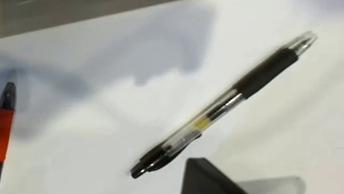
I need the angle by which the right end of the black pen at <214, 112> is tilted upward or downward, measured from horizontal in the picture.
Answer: 39° up
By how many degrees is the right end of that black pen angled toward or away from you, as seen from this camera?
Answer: 7° away
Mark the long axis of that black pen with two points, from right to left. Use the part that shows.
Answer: <313, 33> and <133, 177>
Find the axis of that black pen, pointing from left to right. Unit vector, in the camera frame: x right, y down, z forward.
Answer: [0.74, -0.67, 0.07]
